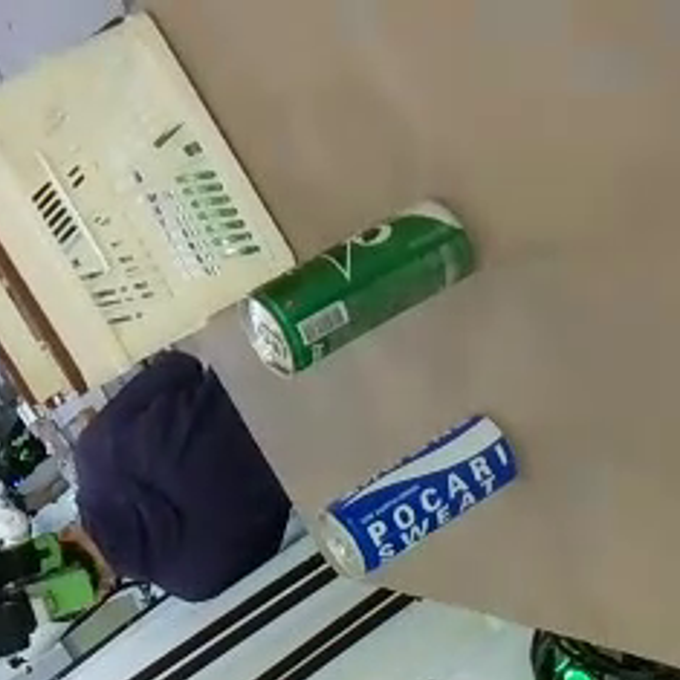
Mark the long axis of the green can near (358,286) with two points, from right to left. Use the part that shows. (464,229) and (253,346)
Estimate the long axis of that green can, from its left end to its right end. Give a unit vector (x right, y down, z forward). (0.82, -0.49, 0.31)
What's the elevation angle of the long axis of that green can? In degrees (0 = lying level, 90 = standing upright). 86°
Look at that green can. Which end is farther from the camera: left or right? right
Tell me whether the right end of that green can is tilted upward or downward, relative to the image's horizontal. up
